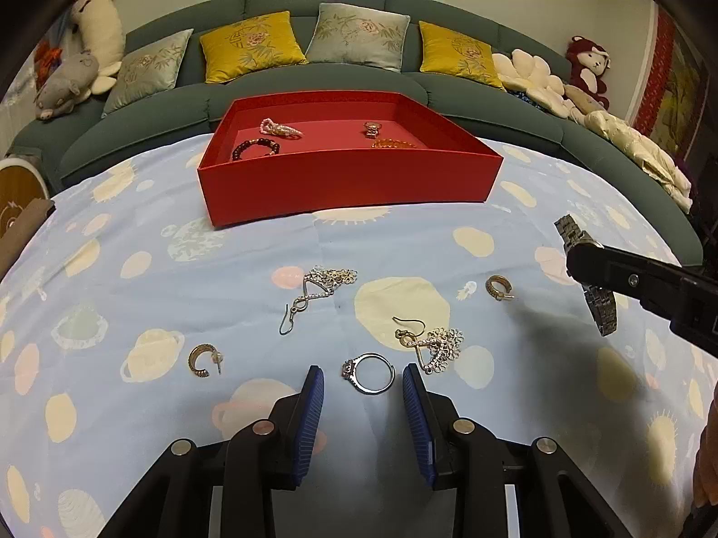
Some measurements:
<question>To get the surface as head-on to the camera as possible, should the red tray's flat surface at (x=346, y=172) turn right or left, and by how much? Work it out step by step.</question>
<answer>Normal (right, down, forward): x=0.27, y=0.73, z=-0.63
Result: Turn it left by 16°</answer>
